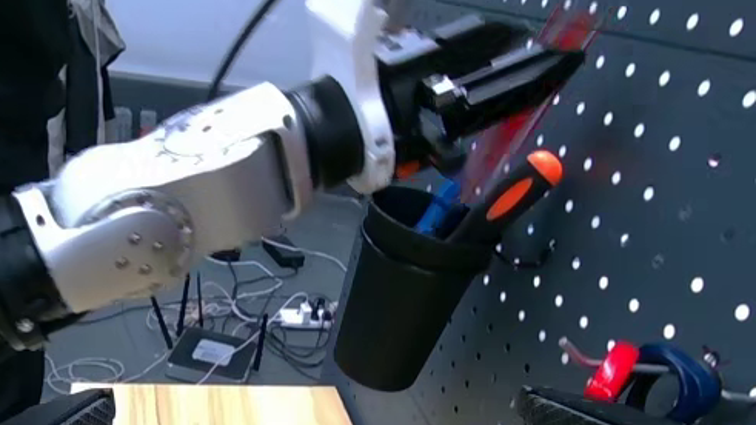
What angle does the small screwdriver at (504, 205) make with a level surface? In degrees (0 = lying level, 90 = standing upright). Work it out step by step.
Ends: left (455, 246); right (558, 159)
Axis, right to left (right, down, forward): x=-0.74, y=0.67, z=0.09
Up: x=0.19, y=-0.94, z=-0.30
Result: 53 deg

